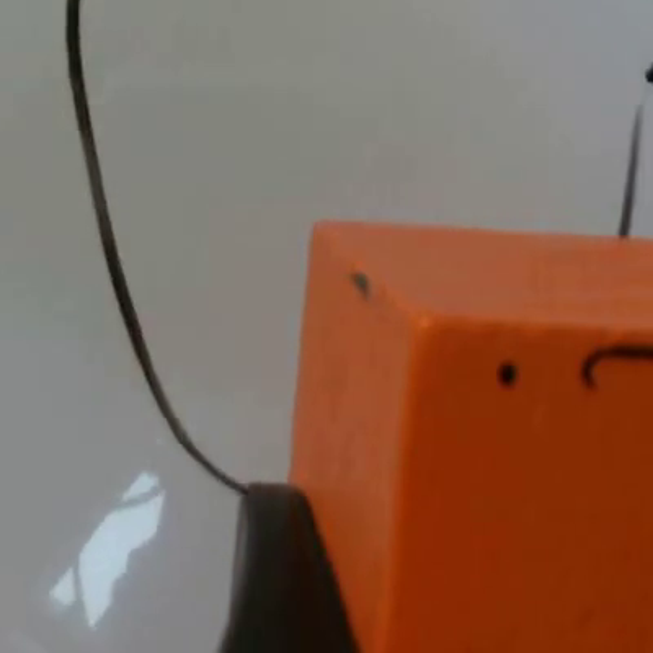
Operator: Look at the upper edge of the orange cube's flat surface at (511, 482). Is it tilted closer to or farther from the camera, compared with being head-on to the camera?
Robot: closer to the camera
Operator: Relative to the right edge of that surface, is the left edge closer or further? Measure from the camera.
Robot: closer
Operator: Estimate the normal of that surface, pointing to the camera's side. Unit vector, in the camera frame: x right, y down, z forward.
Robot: [0.07, 0.12, -0.99]
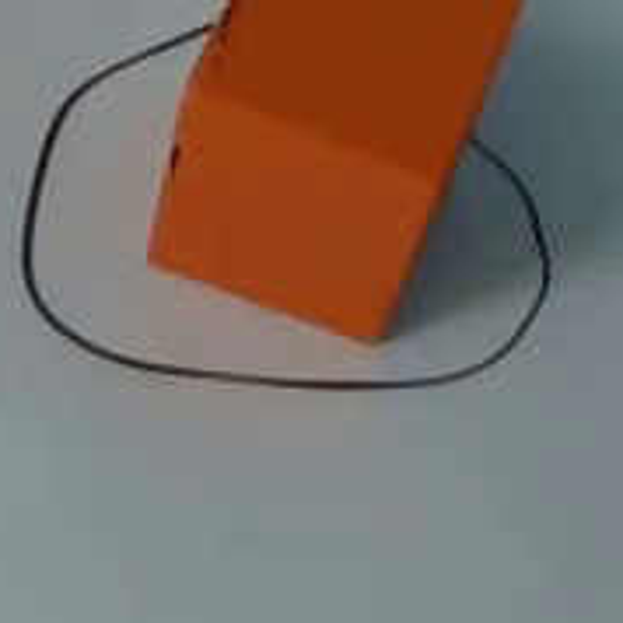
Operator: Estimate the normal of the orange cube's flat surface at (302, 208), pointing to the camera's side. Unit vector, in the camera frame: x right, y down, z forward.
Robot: [-0.27, 0.72, -0.63]
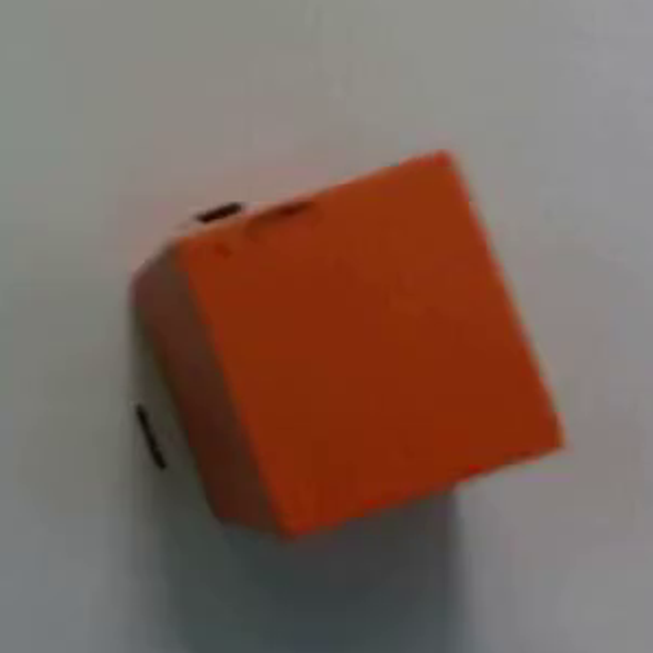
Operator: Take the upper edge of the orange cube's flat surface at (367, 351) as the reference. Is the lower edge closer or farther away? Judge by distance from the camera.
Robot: closer
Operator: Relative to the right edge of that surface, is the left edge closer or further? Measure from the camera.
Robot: closer
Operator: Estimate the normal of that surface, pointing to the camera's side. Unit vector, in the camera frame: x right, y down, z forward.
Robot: [0.23, -0.19, -0.95]
